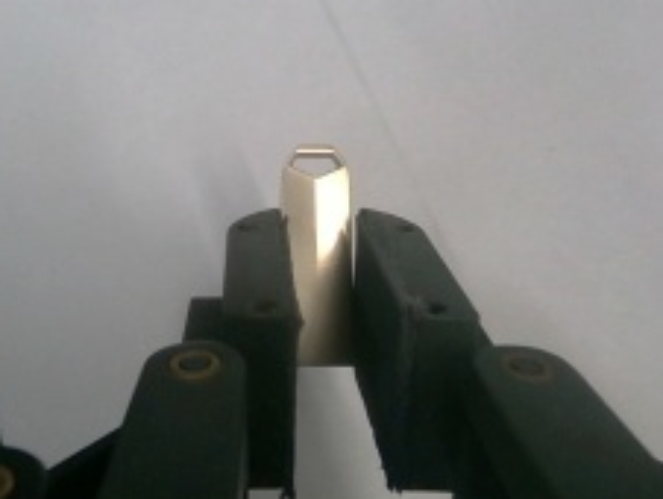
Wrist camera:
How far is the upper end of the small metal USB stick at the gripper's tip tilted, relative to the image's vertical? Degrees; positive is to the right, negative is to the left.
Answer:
-2
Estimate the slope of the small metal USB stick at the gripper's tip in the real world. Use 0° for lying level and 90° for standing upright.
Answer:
21 degrees.
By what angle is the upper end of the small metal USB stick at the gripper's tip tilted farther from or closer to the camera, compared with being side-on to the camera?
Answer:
6 degrees closer.
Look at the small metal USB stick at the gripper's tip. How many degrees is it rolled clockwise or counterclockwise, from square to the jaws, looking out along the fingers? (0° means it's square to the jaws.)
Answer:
3 degrees CCW.
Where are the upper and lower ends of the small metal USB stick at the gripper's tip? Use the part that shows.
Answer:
(316,144) and (326,366)
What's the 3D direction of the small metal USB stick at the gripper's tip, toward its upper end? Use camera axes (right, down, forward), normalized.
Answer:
(-0.04, -0.99, -0.09)
